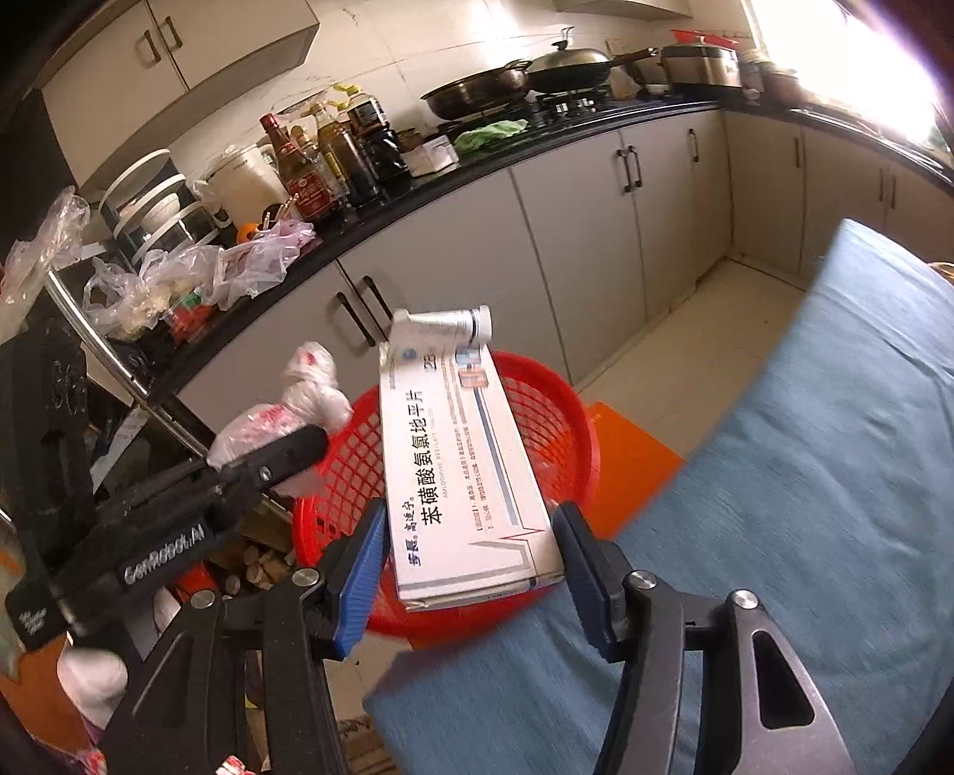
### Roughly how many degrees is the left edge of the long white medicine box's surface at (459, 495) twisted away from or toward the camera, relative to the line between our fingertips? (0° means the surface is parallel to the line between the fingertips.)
2° toward the camera.

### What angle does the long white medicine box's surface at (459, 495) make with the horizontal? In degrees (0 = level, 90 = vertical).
22°.

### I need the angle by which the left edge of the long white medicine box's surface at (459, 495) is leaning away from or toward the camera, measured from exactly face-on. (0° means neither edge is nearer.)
1° toward the camera.

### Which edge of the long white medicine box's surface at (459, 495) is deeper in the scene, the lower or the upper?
The upper edge.

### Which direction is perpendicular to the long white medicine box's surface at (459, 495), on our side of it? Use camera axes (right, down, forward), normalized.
[0.06, -0.69, -0.72]

